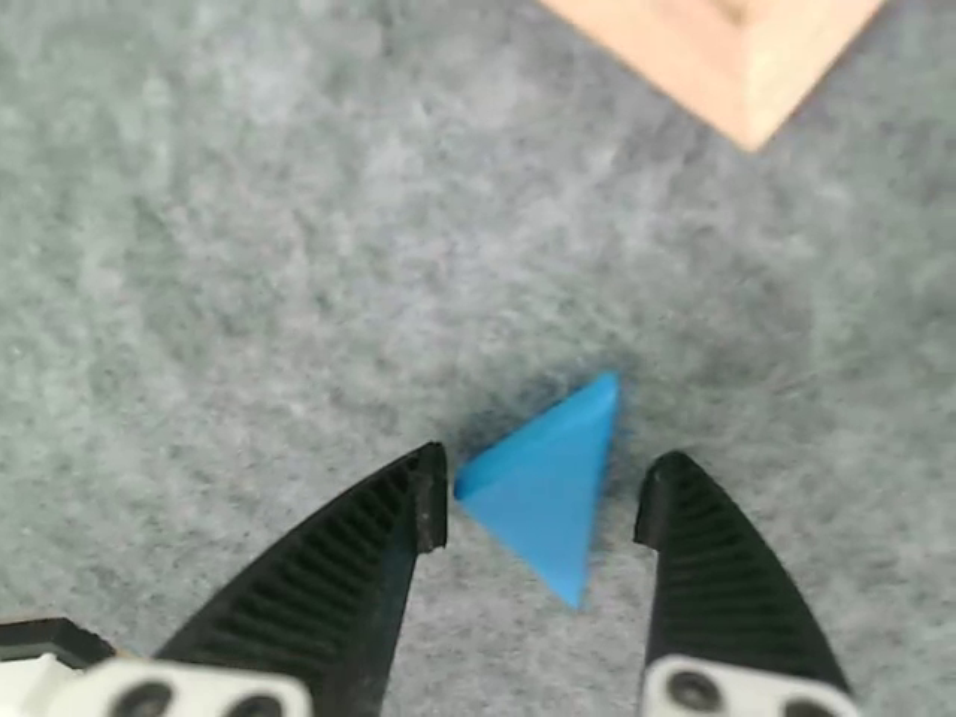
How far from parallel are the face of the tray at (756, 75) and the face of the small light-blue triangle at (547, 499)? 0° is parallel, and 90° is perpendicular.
10°.
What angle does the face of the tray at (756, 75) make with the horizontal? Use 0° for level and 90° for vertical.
7°.
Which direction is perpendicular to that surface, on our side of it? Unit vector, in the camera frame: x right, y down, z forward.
(-0.17, 0.44, -0.88)
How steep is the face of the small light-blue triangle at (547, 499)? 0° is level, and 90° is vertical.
4°.
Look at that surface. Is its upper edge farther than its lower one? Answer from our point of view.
Nope.
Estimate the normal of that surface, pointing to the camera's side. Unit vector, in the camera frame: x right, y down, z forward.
(-0.08, 0.57, -0.82)
